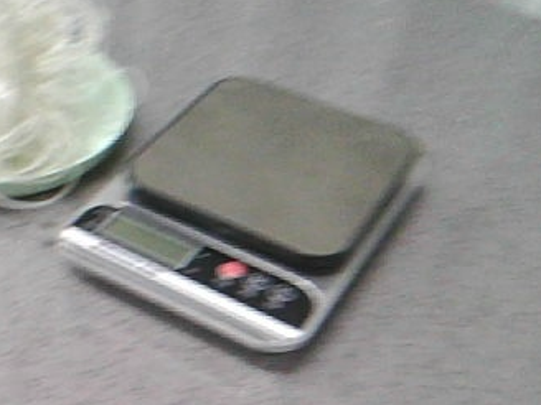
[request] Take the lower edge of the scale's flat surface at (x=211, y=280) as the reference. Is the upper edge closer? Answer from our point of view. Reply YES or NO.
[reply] NO
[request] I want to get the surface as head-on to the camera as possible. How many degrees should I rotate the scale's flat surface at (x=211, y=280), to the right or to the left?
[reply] turn it 7 degrees left
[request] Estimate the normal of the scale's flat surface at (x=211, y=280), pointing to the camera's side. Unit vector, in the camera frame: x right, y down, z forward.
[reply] [0.14, -0.73, -0.67]
